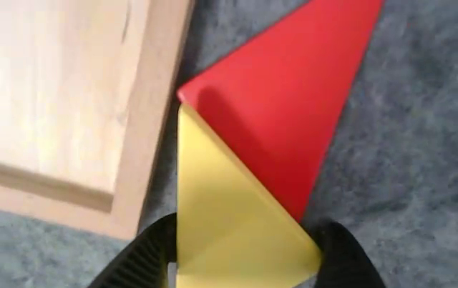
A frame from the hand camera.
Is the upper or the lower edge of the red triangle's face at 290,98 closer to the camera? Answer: The upper edge
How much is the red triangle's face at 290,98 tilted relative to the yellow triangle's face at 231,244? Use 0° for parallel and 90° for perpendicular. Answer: 3°
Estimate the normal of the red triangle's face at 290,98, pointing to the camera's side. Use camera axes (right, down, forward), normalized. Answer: (0.00, 0.32, -0.95)
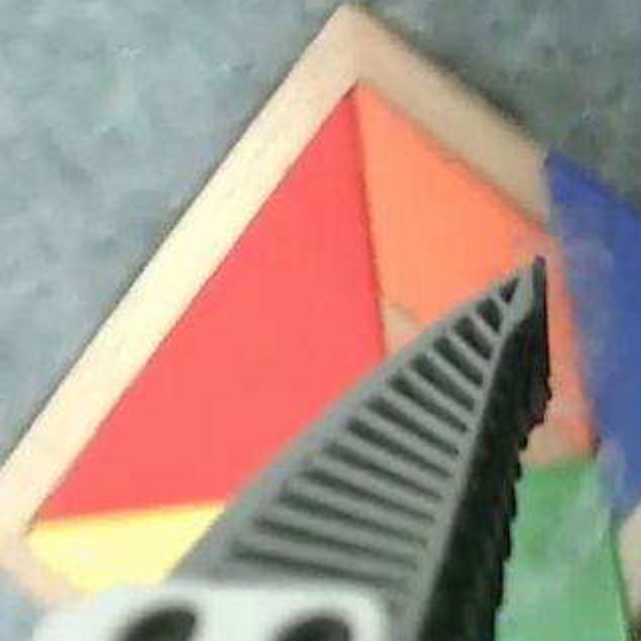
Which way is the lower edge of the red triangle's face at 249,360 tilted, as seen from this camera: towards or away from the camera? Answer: Away from the camera
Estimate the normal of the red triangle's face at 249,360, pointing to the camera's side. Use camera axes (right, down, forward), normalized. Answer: (-0.37, 0.21, -0.91)
